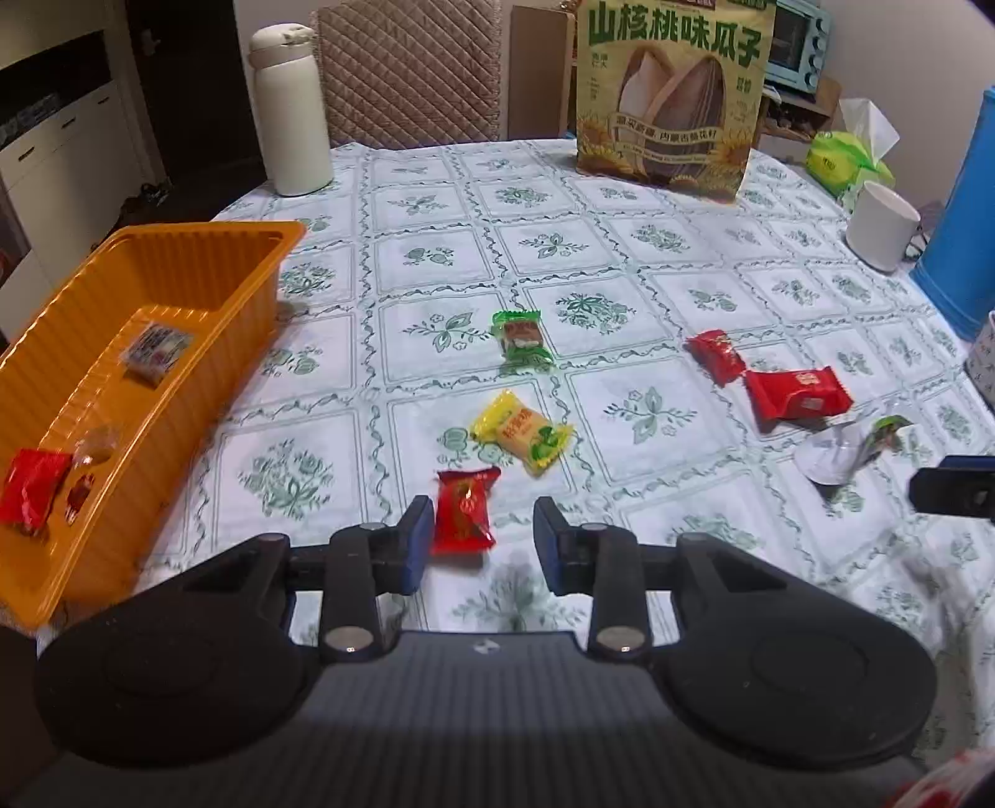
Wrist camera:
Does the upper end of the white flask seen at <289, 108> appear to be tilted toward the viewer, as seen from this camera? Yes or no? Yes.
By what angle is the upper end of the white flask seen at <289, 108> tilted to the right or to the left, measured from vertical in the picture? 7° left.
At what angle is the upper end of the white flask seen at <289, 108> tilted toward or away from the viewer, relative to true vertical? 0°.
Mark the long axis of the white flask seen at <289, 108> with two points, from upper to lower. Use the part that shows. <280, 22> and <302, 195>
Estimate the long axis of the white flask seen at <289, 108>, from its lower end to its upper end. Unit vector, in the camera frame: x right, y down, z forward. (0.06, -0.63, -0.78)
